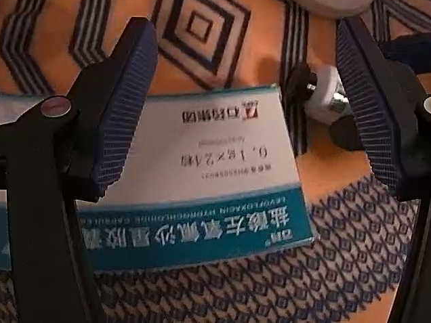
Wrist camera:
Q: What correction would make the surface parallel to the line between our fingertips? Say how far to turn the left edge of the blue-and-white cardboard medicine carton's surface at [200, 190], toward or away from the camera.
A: turn it 15 degrees away from the camera
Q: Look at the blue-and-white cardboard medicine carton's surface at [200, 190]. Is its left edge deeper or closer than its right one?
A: closer
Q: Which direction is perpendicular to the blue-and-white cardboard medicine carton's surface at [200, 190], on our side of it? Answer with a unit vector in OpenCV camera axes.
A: [0.20, -0.16, -0.96]
